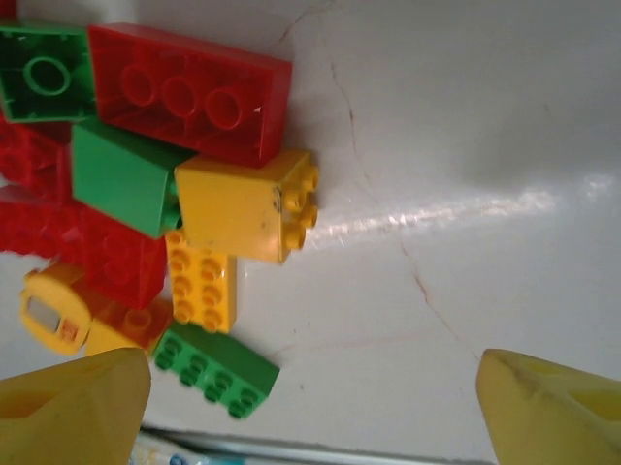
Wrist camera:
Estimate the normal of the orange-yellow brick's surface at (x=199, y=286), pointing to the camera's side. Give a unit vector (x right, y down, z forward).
x=-0.23, y=0.50, z=-0.83

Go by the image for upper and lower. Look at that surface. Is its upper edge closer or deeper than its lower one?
Closer.

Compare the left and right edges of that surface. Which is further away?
Left.

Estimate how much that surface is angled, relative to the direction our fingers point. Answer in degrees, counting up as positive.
-5

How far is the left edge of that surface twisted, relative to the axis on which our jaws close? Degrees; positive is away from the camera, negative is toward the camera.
13

